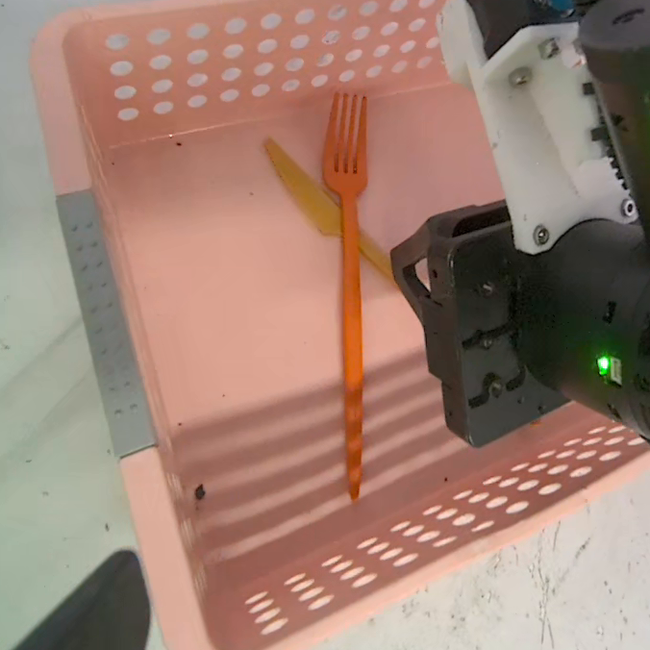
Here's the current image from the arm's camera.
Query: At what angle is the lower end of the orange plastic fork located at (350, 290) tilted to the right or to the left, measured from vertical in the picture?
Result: right by 2 deg
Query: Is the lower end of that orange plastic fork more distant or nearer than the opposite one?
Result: nearer
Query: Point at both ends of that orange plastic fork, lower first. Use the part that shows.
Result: (356, 499) and (344, 92)
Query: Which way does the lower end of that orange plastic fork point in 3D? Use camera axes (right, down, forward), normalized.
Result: [0.03, 0.98, -0.21]
